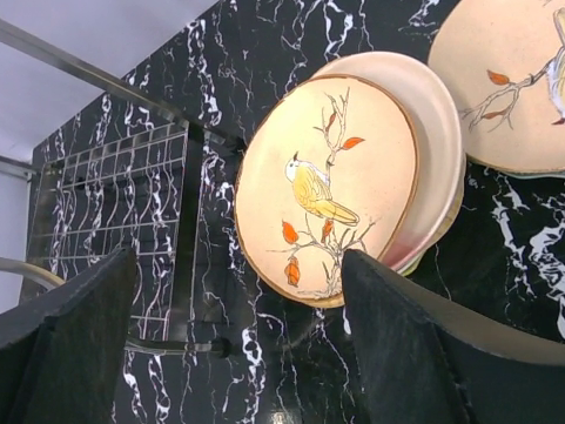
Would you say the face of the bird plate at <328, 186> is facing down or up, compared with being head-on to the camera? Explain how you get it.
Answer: Normal (right, down, forward): (-0.69, -0.16, -0.71)
Result: Up.
